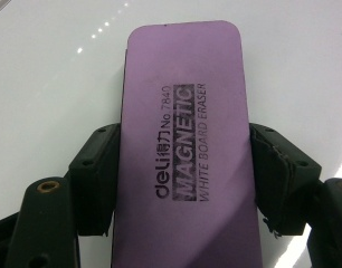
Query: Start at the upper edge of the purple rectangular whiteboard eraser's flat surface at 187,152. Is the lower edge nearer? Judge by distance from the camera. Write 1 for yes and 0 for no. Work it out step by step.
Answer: Normal (right, down, forward): (-0.04, -0.29, -0.96)
Result: 1
